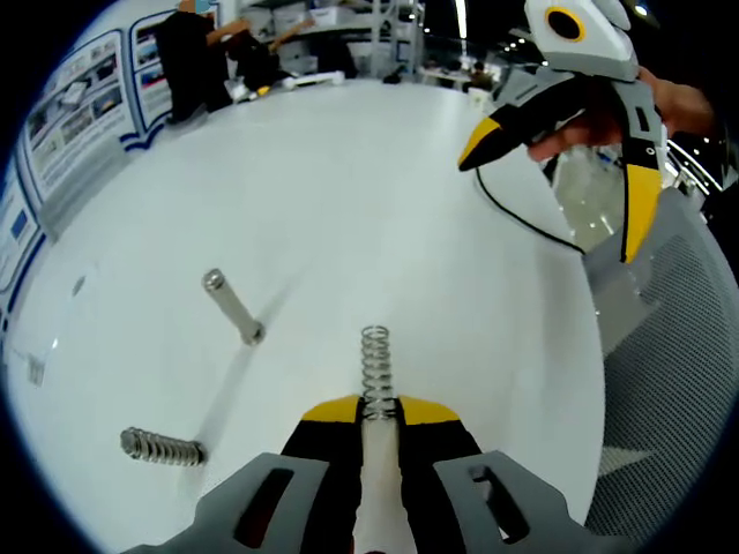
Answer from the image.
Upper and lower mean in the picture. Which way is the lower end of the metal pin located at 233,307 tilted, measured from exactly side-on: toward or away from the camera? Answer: Away from the camera.
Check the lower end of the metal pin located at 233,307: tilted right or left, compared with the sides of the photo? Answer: Right.
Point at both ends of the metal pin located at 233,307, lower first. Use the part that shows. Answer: 260,341 and 207,272
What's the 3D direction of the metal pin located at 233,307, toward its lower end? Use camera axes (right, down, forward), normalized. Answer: (-0.02, 0.62, 0.78)
